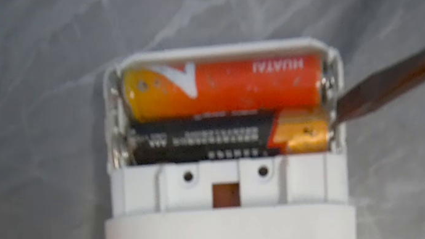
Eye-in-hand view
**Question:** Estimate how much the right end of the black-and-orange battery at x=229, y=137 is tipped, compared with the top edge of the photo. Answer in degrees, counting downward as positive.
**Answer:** -5

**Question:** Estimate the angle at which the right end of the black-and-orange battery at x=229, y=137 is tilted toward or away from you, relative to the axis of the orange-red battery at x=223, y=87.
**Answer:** 1 degree toward

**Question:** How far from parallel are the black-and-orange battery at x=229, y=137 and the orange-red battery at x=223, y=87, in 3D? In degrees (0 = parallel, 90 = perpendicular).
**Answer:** 1 degree

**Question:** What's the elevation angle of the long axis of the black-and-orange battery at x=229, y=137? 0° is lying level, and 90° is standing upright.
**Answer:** 1 degree

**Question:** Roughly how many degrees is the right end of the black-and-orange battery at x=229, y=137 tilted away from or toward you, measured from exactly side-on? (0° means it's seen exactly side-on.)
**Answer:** 6 degrees toward

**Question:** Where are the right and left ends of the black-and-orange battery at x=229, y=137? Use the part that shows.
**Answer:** x=329, y=128 and x=128, y=146

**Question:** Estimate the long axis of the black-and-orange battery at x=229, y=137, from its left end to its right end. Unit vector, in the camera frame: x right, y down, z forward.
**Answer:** (0.99, -0.09, -0.14)

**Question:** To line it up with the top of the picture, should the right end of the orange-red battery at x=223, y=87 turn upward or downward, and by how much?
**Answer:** turn it 6 degrees down

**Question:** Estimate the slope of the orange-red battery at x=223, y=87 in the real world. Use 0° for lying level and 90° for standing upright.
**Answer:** 1 degree

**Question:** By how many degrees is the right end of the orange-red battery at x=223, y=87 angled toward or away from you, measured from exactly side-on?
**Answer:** 6 degrees toward

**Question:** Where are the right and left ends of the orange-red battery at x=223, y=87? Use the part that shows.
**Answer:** x=322, y=77 and x=123, y=97

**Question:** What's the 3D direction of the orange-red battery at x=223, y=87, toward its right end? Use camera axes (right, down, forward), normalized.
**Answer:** (0.99, -0.10, -0.12)

